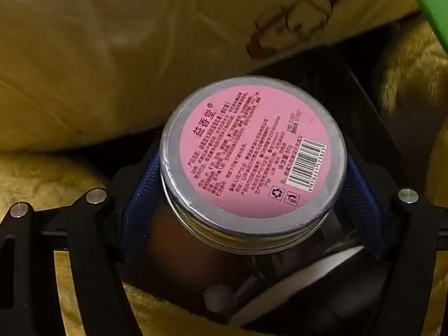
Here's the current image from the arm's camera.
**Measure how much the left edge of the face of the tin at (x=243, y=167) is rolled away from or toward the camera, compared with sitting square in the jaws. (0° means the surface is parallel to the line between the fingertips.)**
5° toward the camera.

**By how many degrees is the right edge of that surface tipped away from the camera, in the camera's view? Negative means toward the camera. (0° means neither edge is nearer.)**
4

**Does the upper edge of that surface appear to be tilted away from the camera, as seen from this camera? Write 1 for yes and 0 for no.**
1

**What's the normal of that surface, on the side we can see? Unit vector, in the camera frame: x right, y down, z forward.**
x=0.01, y=-0.39, z=-0.92

